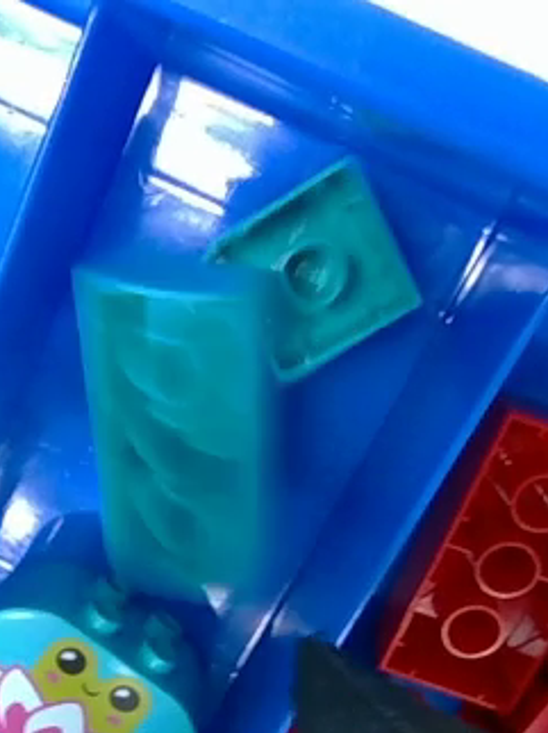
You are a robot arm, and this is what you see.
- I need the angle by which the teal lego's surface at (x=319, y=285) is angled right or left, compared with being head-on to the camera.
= 1 degree left.
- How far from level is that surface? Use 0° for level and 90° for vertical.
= 4 degrees.
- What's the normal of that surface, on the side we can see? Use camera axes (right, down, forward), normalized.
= (-0.06, 0.11, -0.99)
